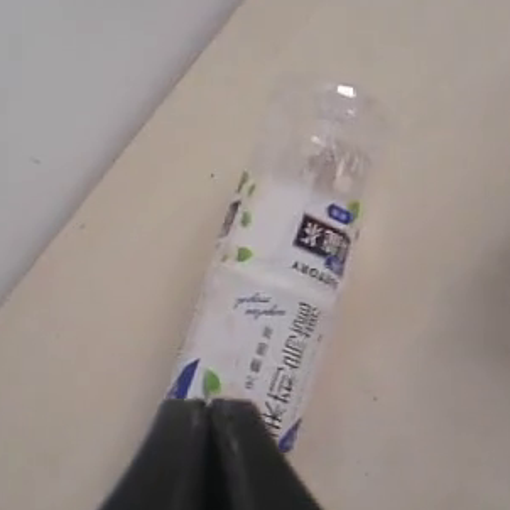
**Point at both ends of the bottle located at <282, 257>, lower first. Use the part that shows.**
<229, 432> and <336, 81>

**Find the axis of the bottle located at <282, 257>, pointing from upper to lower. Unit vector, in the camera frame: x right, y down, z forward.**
[-0.29, 0.93, -0.22]

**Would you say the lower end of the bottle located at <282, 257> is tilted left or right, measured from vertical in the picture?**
Left.

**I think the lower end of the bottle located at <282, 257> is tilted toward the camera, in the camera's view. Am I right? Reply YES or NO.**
YES

